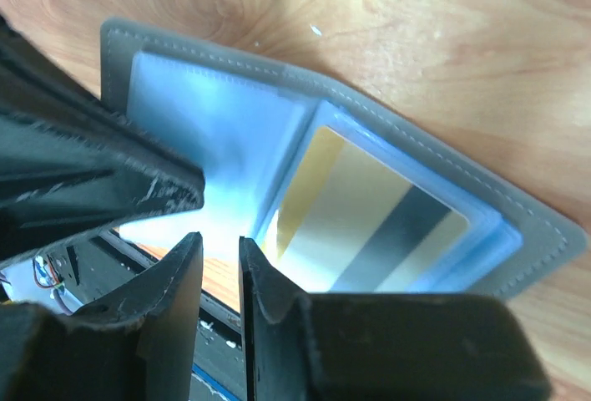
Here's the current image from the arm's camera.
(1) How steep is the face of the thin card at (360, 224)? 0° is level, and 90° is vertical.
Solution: 1°.
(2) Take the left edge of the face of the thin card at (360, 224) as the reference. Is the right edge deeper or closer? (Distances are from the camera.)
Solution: Closer.
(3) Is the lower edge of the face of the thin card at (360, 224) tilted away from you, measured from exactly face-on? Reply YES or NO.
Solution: YES
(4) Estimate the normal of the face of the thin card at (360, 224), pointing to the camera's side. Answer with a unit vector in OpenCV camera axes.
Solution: (-0.49, 0.41, -0.77)
